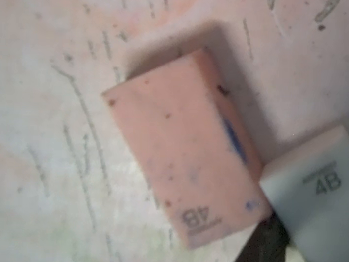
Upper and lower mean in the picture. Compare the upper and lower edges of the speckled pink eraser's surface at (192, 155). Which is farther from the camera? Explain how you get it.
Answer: Normal (right, down, forward): (-0.38, 0.41, -0.83)
Result: lower
